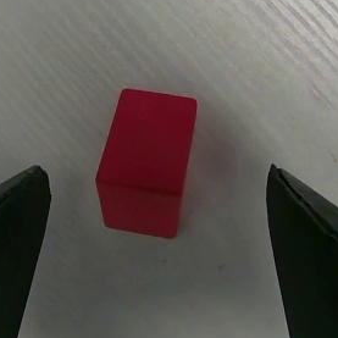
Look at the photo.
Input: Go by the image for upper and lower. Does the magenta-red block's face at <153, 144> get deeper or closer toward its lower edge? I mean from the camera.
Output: Closer
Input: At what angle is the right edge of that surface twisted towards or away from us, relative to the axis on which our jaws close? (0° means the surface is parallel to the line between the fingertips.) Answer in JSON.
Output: {"direction": "away", "degrees": 2}
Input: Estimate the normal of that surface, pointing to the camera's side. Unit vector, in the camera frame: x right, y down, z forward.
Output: (0.02, -0.49, -0.87)
